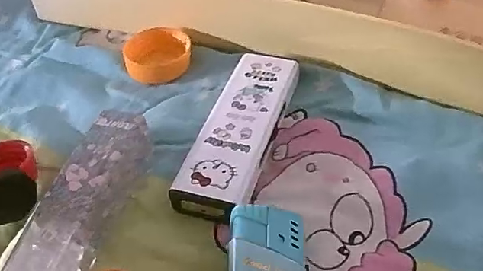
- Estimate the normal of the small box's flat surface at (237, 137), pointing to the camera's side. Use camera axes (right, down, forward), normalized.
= [-0.07, -0.69, -0.72]
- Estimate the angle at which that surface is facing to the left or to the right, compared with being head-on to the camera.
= To the left by 6°
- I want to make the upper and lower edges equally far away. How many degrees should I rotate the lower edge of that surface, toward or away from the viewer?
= Turn it away from the viewer by 43°
